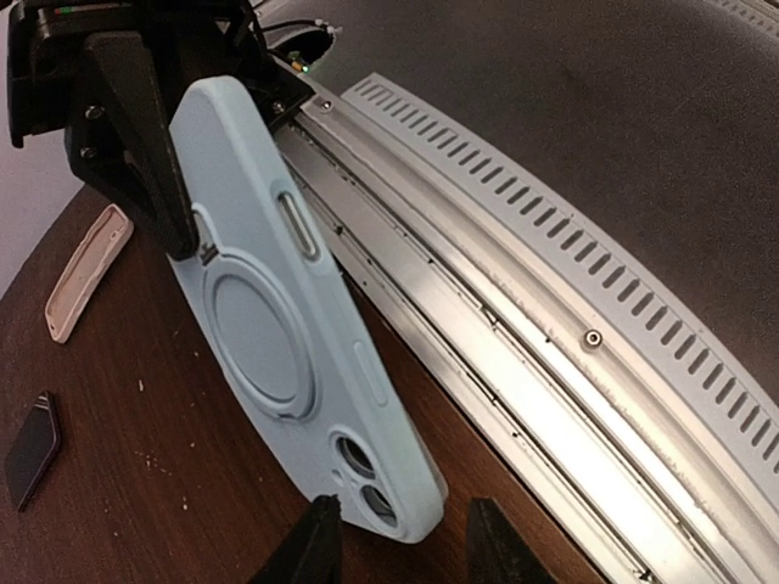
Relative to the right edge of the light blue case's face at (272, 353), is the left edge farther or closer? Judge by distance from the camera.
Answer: Farther
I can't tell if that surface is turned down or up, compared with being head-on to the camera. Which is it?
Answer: Down
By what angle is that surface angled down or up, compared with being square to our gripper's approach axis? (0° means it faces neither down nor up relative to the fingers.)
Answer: Down by 3 deg
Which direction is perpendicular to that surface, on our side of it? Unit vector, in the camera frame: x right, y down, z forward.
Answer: x=-0.58, y=0.36, z=-0.73
